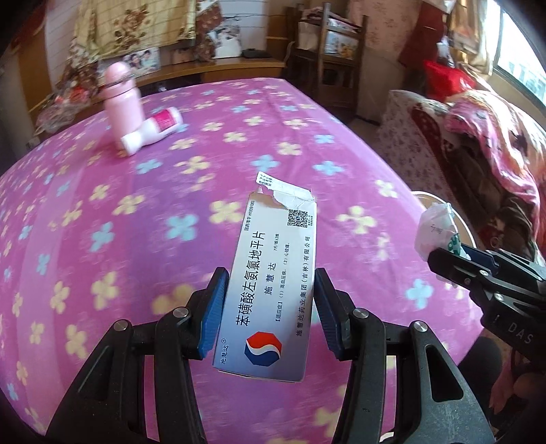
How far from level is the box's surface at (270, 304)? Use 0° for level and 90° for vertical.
4°

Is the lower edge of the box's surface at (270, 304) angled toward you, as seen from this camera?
yes

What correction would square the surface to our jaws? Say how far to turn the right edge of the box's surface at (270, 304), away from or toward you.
turn it toward me by 3°

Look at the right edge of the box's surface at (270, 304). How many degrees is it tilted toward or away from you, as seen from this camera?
away by 4°

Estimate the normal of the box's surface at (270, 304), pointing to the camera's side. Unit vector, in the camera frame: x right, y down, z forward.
(0.07, -0.55, -0.83)

